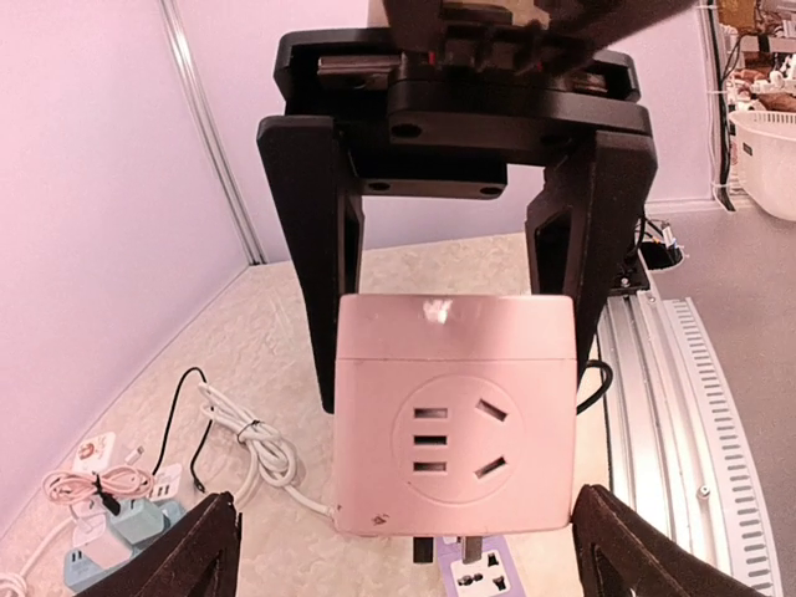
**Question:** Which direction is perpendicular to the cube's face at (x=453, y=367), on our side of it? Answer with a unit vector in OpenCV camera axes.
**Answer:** (-0.06, -0.19, -0.98)

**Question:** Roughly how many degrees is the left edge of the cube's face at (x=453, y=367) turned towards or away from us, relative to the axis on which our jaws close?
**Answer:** away by 3°

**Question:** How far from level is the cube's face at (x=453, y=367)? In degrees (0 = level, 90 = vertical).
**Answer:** 50°

